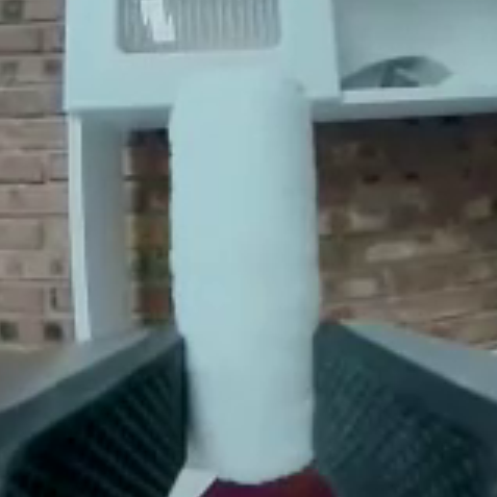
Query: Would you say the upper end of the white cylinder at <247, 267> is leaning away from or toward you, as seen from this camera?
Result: toward me
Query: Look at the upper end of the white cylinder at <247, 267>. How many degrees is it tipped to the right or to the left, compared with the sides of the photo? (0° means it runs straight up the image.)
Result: to the left by 1 deg
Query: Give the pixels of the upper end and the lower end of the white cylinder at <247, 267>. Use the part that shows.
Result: <241, 70> and <251, 483>
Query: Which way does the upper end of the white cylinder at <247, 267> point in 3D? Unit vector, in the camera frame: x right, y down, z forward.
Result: x=-0.02, y=-0.99, z=-0.13
